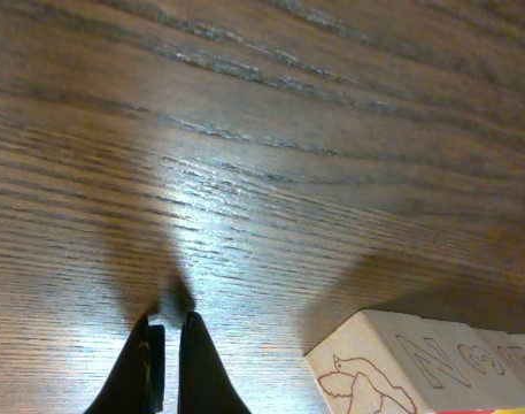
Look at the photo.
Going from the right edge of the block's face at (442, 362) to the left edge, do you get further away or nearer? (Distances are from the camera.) nearer
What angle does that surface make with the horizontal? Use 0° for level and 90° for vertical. 86 deg
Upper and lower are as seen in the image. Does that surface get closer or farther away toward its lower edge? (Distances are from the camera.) closer
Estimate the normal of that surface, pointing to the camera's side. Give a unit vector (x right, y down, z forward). [0.56, -0.70, -0.44]
